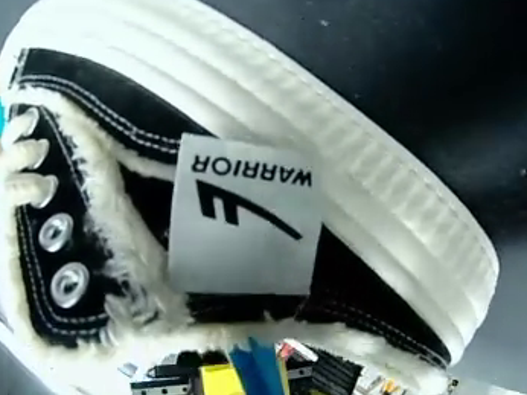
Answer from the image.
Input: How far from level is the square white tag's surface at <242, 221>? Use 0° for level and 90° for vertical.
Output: 81 degrees
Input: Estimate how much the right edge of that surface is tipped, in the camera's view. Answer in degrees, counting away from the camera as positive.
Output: 5
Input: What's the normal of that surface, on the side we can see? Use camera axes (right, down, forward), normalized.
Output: x=0.15, y=-0.12, z=-0.98
